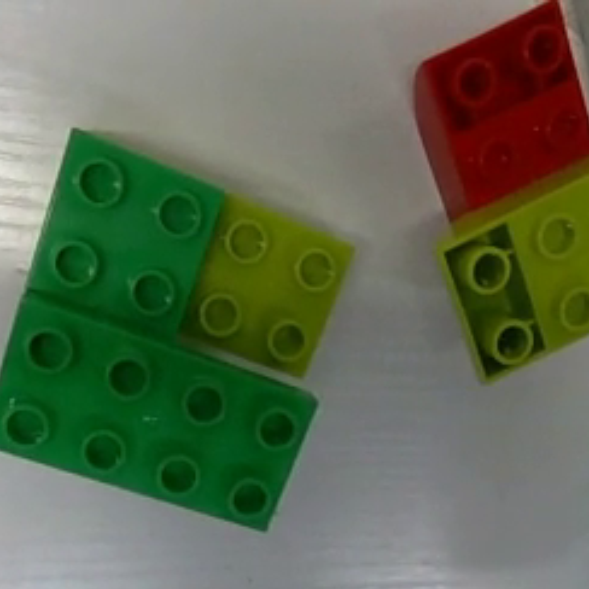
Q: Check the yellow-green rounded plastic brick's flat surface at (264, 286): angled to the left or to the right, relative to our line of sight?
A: to the right
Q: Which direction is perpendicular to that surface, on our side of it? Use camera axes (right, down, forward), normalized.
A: x=0.27, y=0.13, z=-0.95
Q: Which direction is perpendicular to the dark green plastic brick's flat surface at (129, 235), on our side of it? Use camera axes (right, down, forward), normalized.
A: x=0.24, y=0.04, z=-0.97
